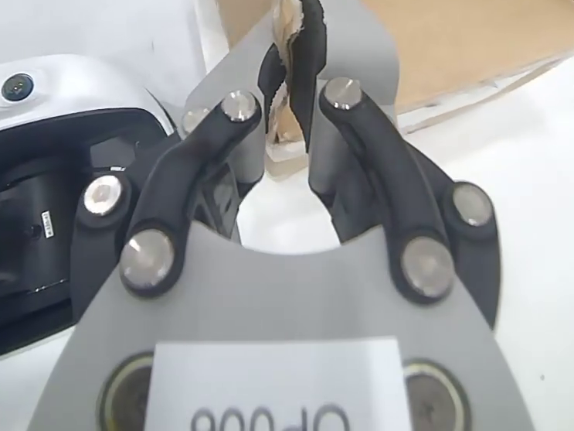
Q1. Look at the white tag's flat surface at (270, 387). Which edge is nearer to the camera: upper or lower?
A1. lower

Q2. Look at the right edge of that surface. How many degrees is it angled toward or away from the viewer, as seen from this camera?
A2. 2° toward

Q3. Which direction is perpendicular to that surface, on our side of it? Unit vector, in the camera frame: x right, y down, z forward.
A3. (0.00, -0.49, -0.87)

